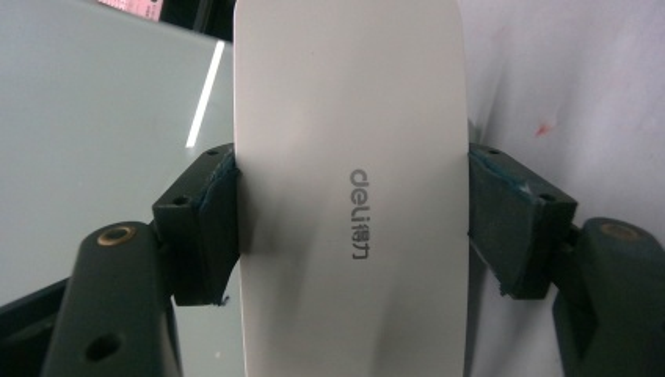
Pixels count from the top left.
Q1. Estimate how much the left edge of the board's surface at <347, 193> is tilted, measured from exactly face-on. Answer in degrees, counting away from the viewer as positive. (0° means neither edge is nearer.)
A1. -4

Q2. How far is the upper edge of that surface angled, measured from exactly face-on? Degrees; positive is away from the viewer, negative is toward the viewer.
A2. -7

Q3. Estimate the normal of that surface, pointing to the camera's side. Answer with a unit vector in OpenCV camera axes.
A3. (0.03, 0.10, -0.99)

